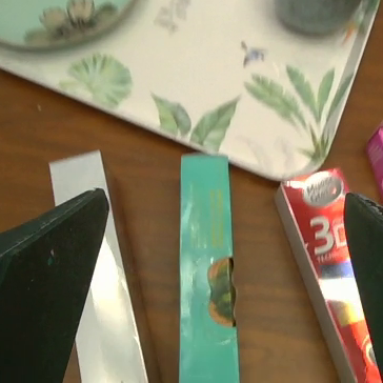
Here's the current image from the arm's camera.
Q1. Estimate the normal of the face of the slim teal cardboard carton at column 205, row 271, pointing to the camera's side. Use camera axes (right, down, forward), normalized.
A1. [-0.07, -0.33, -0.94]

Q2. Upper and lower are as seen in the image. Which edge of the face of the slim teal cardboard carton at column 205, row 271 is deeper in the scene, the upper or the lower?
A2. The upper edge

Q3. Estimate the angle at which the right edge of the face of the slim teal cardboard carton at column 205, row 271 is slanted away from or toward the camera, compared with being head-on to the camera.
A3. Toward the camera by 2°

